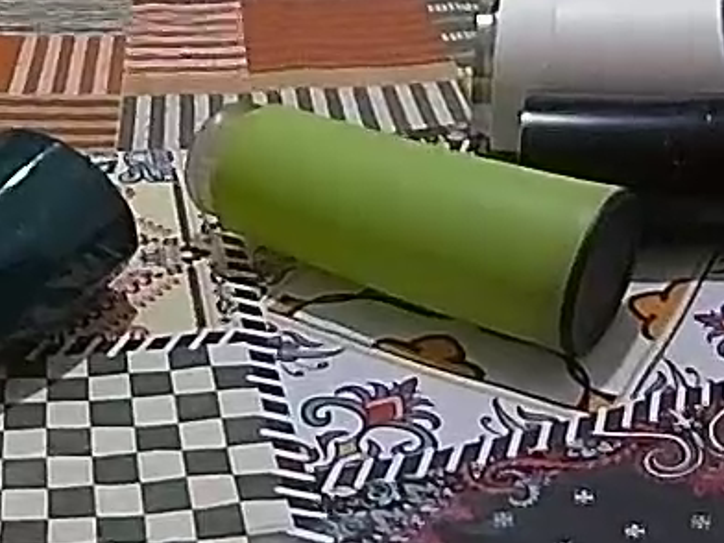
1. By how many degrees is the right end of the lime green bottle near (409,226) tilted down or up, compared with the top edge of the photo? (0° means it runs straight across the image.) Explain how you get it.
Ends: right (625,291); left (196,147)
Result: 19 degrees down
